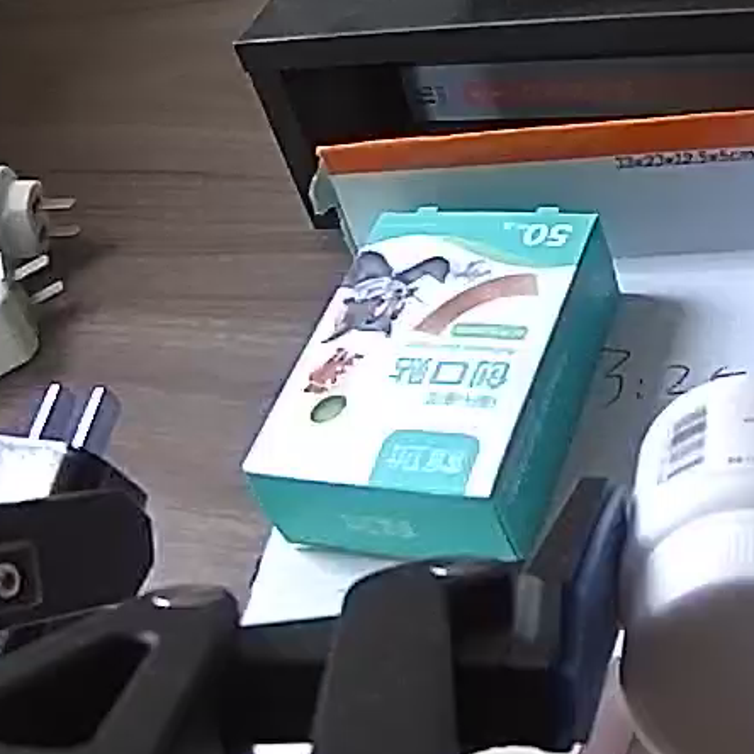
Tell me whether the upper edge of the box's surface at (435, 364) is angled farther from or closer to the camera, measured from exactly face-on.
farther from the camera

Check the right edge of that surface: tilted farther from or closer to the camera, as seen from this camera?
closer to the camera

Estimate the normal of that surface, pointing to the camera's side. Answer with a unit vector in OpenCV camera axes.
x=-0.34, y=-0.67, z=-0.66

